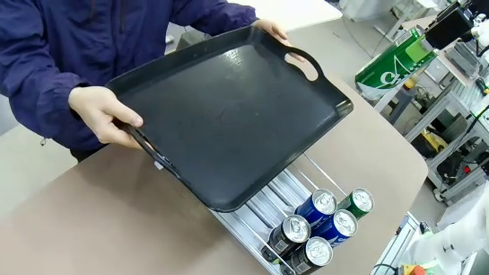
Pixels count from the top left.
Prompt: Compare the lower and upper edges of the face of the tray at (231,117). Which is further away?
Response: Upper.

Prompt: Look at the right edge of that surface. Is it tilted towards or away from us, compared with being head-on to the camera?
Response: Away.

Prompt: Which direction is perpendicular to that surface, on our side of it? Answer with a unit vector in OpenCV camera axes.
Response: (0.29, -0.58, -0.76)

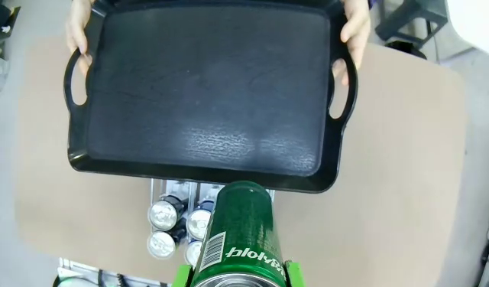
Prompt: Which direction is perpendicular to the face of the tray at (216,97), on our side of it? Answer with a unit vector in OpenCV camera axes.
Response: (-0.05, 0.00, -1.00)

